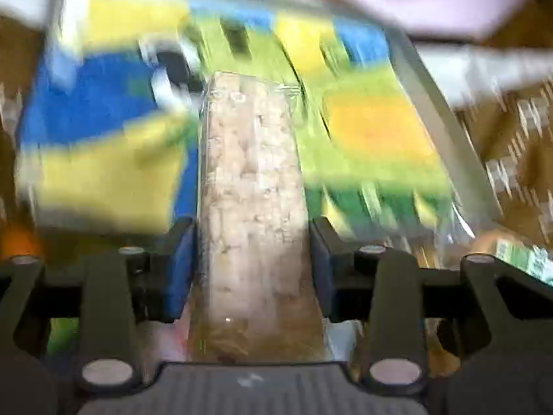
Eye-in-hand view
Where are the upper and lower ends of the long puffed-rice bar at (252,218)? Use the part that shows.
(244,72) and (261,363)
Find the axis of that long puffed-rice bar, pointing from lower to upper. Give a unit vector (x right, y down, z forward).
(-0.08, -0.83, 0.56)
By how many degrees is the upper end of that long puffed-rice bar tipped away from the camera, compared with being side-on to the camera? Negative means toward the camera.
36
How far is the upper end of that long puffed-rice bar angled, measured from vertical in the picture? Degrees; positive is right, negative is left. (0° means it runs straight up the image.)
-3
